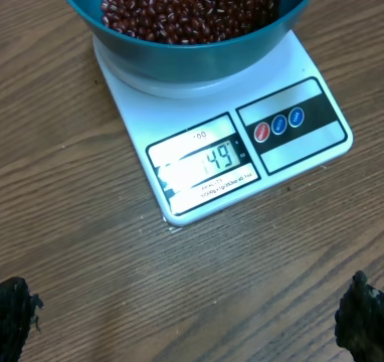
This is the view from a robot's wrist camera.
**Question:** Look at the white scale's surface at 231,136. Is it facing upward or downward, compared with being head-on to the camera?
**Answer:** Up.

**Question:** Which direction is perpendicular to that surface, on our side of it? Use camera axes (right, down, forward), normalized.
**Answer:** x=0.00, y=-0.20, z=-0.98

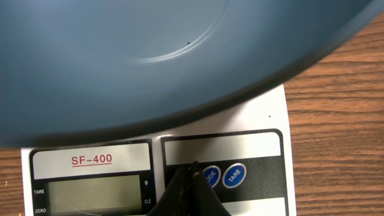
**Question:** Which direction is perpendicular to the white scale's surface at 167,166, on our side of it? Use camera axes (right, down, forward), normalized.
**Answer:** x=0.01, y=-0.05, z=-1.00

